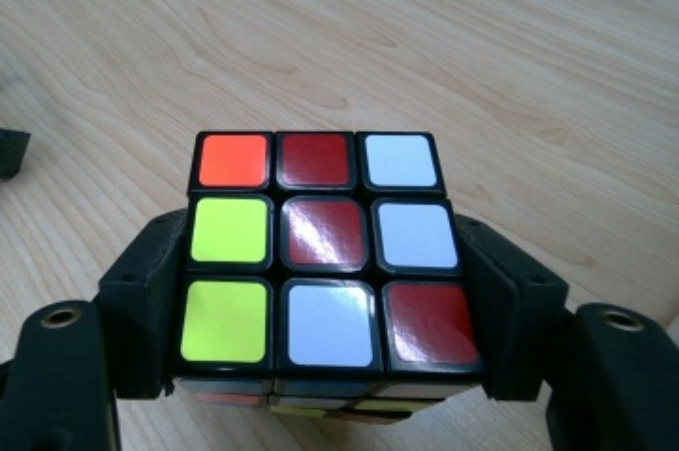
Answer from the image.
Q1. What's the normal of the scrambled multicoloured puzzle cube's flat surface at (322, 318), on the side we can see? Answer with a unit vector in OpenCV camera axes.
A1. [0.11, -0.50, -0.86]

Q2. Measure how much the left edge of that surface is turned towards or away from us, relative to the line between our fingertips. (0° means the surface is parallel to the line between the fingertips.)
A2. 1° away from us

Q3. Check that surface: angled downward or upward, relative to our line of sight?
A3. upward

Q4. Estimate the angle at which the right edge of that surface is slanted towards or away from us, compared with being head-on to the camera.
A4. 5° away from us

